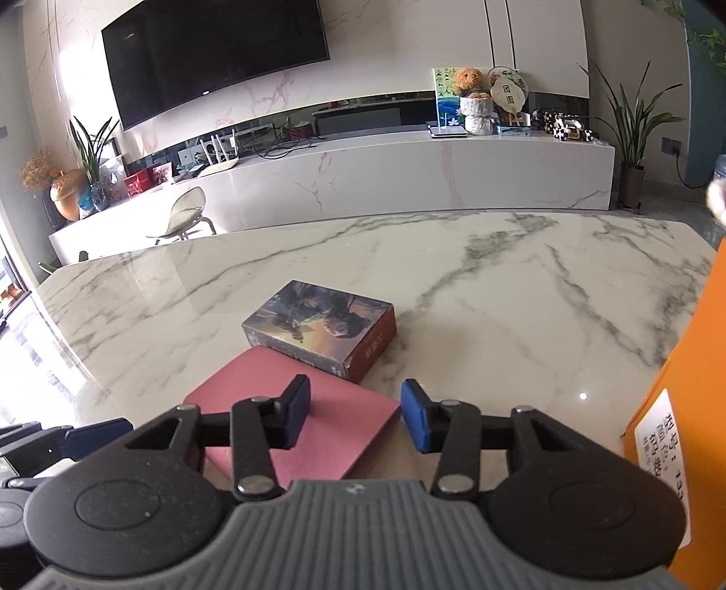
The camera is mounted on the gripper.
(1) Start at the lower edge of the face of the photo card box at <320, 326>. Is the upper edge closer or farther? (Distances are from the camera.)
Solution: Farther
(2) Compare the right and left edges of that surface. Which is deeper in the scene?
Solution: Left
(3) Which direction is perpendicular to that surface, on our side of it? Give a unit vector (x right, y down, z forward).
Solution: (-0.16, -0.80, -0.58)
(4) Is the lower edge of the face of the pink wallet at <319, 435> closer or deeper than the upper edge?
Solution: Closer
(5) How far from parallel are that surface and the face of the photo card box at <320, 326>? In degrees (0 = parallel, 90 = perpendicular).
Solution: 4 degrees
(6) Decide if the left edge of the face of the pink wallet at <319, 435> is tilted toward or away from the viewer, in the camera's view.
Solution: Away
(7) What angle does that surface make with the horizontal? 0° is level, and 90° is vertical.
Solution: 4 degrees
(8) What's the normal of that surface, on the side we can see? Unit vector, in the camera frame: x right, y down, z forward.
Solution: (-0.10, -0.83, -0.54)
